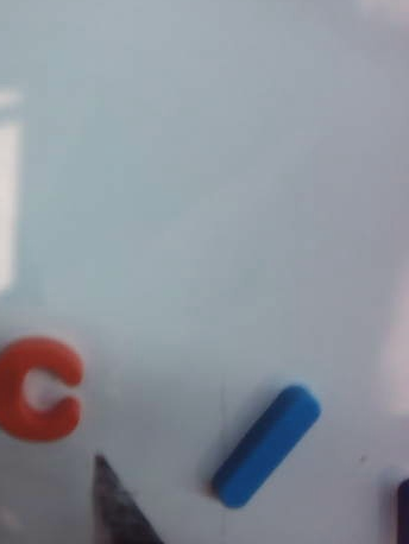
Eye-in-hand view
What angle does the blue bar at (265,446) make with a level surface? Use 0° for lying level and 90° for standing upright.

1°

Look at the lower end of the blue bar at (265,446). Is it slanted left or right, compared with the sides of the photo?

left

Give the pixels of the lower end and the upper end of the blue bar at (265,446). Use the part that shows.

(221,500) and (310,392)

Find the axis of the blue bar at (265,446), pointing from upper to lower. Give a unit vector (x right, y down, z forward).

(-0.57, 0.82, 0.06)

